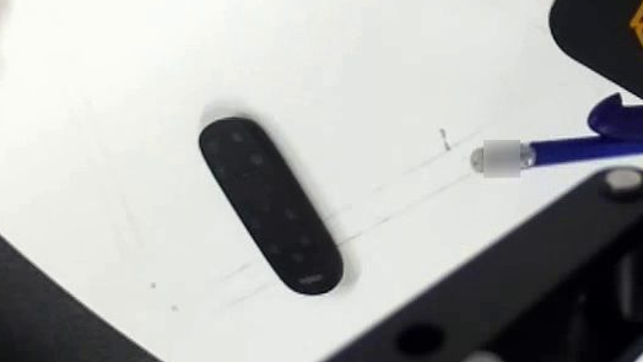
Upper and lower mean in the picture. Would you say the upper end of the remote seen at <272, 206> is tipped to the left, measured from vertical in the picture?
Yep.

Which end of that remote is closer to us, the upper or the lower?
Upper.

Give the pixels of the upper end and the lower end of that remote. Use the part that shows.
<219, 118> and <326, 293>

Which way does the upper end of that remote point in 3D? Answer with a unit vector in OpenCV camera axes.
(-0.50, -0.84, -0.24)

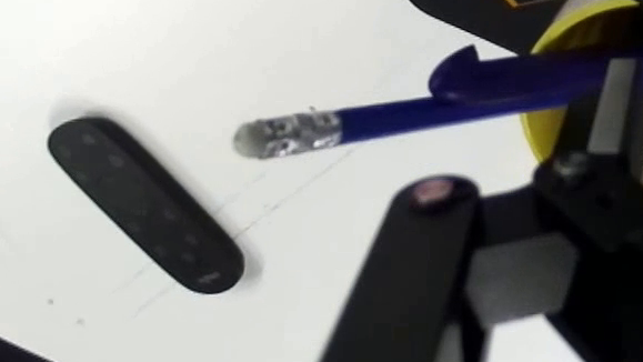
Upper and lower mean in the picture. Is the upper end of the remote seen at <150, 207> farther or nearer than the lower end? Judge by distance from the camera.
Nearer.

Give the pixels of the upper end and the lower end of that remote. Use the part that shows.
<65, 122> and <229, 287>

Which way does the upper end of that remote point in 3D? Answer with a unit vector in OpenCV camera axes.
(-0.61, -0.75, -0.25)

